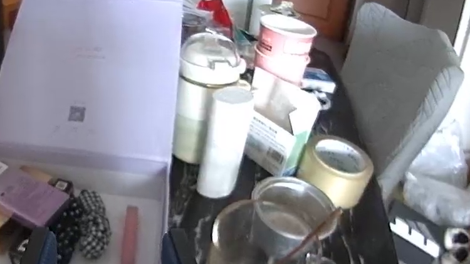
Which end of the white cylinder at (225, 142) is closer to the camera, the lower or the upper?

upper

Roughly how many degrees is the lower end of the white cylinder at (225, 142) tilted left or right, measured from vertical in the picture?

13° left

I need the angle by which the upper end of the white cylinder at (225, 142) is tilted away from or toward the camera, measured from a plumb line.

1° away

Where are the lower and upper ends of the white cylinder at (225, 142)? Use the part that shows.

(211, 198) and (237, 86)

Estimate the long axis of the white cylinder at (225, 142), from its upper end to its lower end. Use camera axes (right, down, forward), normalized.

[-0.20, 0.85, 0.49]

